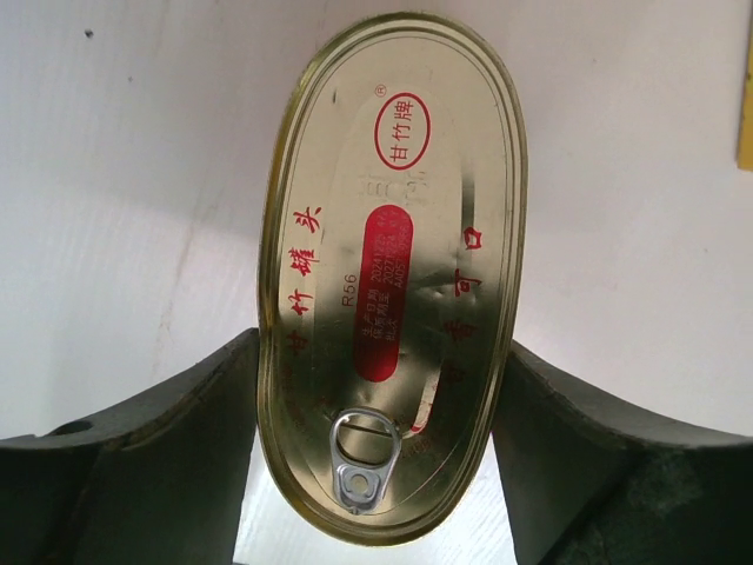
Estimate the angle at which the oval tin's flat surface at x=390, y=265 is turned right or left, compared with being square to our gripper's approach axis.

Left by 13 degrees.

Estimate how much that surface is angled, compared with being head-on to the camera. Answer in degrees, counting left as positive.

9

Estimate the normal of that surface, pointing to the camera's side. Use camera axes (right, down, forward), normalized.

(-0.18, 0.15, -0.97)

